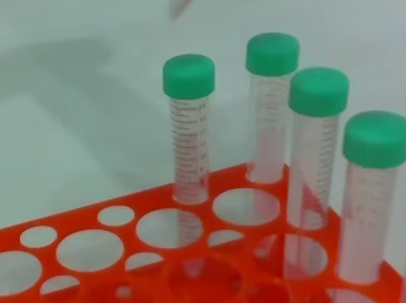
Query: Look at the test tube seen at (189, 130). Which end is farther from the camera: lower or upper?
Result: lower
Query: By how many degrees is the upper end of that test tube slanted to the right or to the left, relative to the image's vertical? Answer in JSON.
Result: {"direction": "left", "degrees": 2}
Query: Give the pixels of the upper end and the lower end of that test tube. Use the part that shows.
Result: (188, 55) and (192, 204)
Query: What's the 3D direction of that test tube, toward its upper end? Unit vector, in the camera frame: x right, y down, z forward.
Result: [-0.02, -0.79, -0.61]
